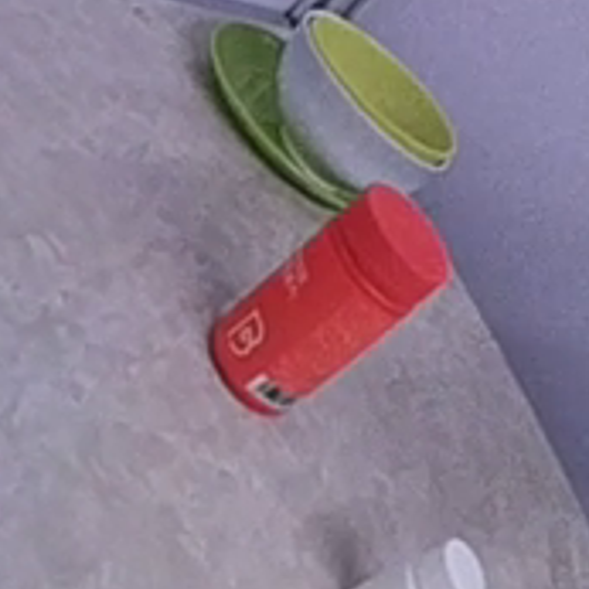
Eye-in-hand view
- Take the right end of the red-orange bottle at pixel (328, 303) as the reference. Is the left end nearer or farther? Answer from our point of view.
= farther
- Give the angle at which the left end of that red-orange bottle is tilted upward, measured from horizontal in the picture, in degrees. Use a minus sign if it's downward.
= -40
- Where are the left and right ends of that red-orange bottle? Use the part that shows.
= (228, 384) and (427, 219)
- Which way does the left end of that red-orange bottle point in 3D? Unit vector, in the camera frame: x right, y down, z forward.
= x=-0.70, y=0.56, z=0.45
